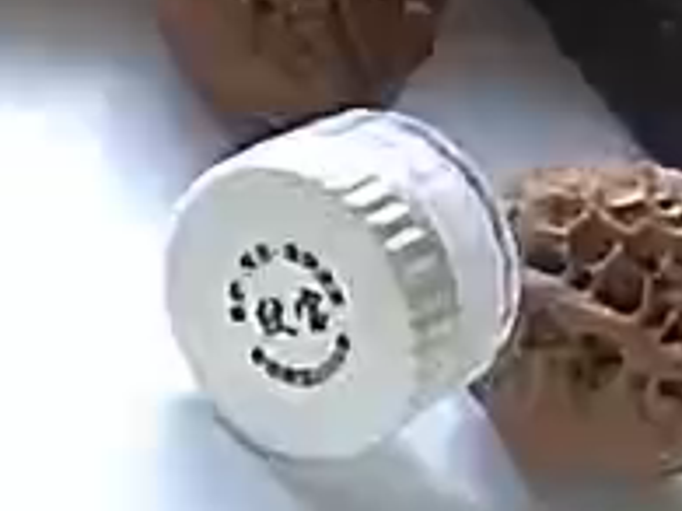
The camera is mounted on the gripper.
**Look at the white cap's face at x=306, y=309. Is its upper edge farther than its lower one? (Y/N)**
N

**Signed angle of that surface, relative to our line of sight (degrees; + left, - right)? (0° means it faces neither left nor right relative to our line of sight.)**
34

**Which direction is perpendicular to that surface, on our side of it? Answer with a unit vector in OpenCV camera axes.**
[-0.52, 0.27, -0.81]

